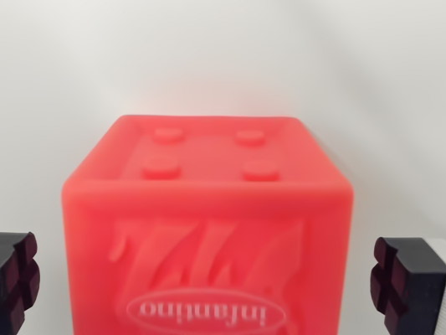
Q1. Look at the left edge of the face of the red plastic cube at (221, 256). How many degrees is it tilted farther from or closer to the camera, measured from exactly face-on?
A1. closer to the camera by 3°

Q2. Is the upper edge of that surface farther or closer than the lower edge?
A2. closer

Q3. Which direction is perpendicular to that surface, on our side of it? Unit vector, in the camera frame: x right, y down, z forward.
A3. x=0.05, y=0.31, z=-0.95

